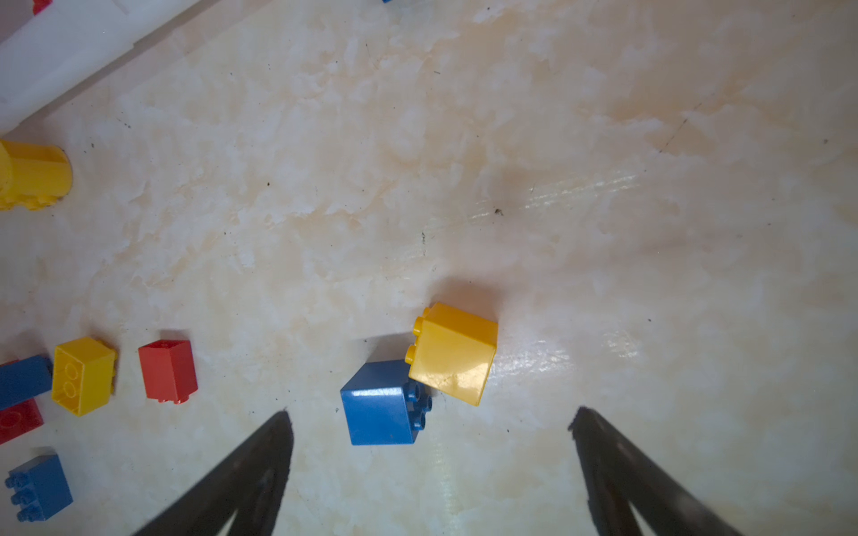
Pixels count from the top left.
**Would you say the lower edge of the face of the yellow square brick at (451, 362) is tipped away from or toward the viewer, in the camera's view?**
away

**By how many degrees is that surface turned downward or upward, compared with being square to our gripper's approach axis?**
up by 20°

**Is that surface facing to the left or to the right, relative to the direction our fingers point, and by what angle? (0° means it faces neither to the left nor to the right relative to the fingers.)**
left by 16°

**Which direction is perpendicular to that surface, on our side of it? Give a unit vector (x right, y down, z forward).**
x=-0.26, y=0.15, z=-0.95

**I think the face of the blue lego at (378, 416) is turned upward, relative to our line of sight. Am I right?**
no

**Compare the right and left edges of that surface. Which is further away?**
left

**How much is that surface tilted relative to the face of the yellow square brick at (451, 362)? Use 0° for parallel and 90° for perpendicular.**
2°

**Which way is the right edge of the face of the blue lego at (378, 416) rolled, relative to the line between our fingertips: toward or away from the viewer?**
toward

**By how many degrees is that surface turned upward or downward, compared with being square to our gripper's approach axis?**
up by 20°

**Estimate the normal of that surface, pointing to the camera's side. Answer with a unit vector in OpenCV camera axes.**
x=-0.24, y=0.14, z=-0.96

